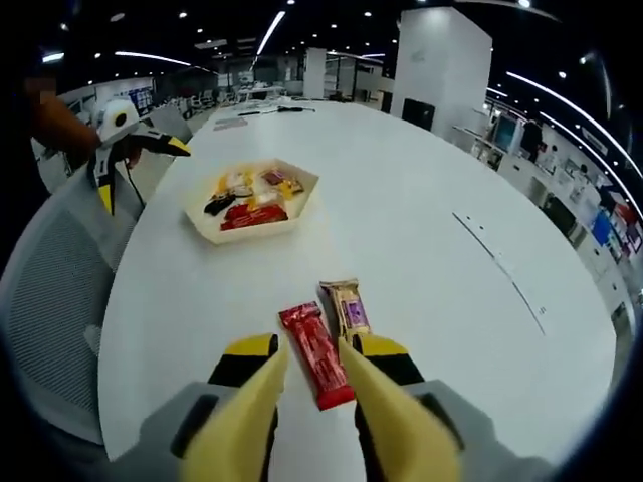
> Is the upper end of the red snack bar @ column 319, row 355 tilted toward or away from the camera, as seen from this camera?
away from the camera
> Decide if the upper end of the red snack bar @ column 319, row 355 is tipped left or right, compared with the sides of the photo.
left
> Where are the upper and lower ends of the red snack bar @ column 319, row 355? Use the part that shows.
column 298, row 305 and column 341, row 404
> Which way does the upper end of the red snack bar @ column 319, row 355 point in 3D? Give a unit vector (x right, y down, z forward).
[-0.38, -0.66, 0.65]
